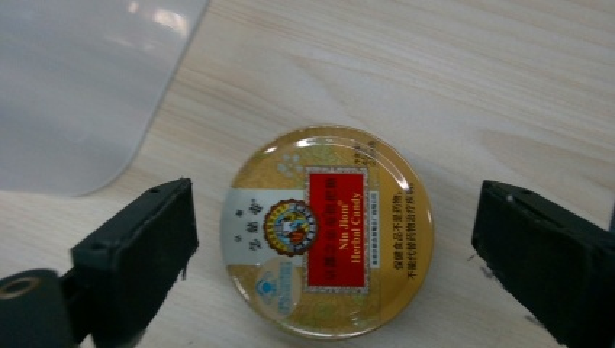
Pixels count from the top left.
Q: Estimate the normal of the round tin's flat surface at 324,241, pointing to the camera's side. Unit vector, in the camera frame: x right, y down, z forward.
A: (-0.01, -0.15, -0.99)
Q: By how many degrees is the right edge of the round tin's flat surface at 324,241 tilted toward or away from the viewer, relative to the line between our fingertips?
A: 1 degree toward
